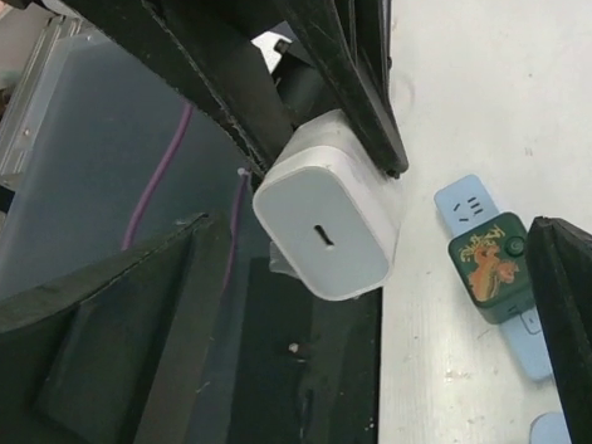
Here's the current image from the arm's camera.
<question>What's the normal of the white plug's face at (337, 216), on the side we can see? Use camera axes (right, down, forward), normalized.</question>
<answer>(-0.19, 0.54, -0.82)</answer>
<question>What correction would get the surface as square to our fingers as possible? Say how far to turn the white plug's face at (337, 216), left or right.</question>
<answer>Turn it 3° right.</answer>
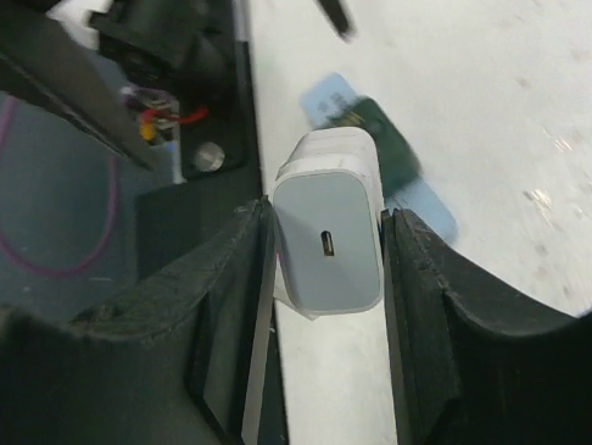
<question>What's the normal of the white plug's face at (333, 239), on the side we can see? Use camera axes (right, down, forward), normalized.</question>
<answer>(-0.20, 0.37, -0.91)</answer>
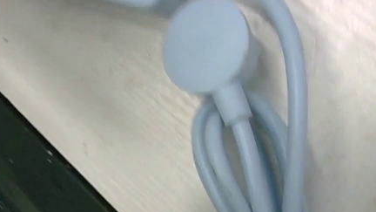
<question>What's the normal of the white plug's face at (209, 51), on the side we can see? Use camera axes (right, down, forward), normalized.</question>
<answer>(-0.44, -0.09, -0.90)</answer>
